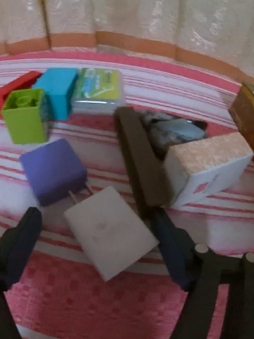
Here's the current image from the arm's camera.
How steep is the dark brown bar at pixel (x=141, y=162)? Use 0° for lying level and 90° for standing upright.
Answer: 1°.
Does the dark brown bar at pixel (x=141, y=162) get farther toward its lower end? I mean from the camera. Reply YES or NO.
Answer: NO
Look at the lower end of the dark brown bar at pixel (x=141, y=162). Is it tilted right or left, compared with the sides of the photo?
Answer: Right.
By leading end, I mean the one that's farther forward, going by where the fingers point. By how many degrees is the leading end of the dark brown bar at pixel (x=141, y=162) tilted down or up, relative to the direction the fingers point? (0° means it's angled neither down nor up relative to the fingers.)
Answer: Up by 37°.
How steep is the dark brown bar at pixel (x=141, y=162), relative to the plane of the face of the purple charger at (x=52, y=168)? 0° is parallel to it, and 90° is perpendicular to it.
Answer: 1°.
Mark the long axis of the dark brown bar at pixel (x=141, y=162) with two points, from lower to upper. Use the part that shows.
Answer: (x=159, y=218) and (x=121, y=107)
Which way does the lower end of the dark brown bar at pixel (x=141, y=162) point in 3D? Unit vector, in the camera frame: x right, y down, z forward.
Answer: [0.23, 0.81, -0.54]
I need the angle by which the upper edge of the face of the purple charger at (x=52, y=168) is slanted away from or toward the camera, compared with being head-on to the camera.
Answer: Away by 35°.
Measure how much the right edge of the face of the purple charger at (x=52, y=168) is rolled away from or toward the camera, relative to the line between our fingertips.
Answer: Away by 1°.
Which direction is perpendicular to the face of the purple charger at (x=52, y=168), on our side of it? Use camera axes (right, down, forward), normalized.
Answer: [0.16, -0.56, -0.81]
